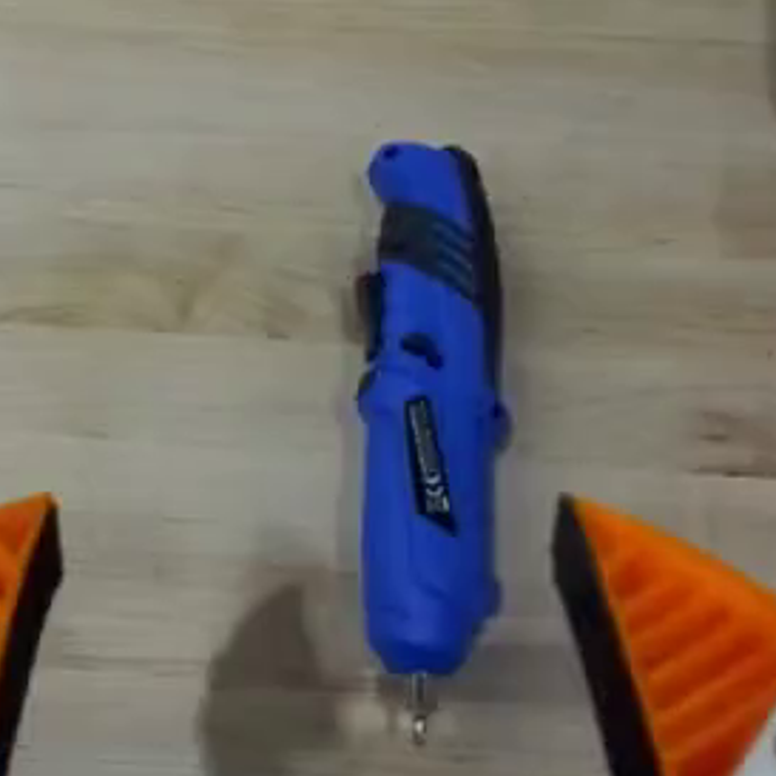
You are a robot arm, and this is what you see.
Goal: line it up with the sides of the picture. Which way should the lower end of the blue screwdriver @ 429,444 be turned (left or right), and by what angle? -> turn it right by 1°
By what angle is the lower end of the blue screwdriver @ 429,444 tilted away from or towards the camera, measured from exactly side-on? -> towards by 18°
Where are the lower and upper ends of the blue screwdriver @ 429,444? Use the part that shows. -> 426,743 and 432,142
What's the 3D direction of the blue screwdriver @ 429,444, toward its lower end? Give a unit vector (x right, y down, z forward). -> x=-0.02, y=0.94, z=-0.34
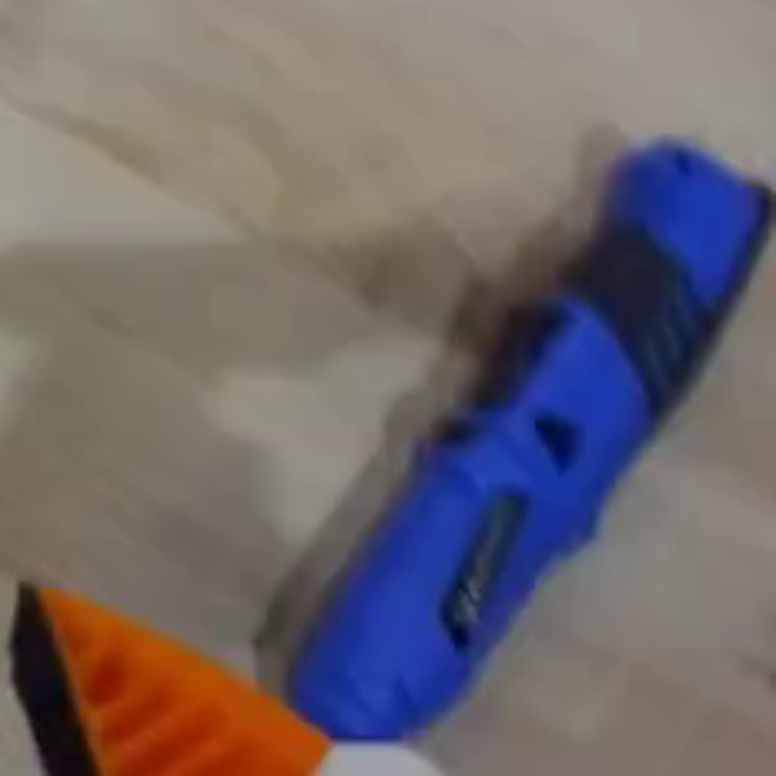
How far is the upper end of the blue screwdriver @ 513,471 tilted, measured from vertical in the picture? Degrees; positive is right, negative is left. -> 37
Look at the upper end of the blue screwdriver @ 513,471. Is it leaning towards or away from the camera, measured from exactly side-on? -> away
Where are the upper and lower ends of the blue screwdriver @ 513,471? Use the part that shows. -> 742,164 and 323,729
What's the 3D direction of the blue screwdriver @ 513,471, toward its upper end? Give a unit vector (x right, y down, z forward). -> x=0.51, y=-0.84, z=0.18
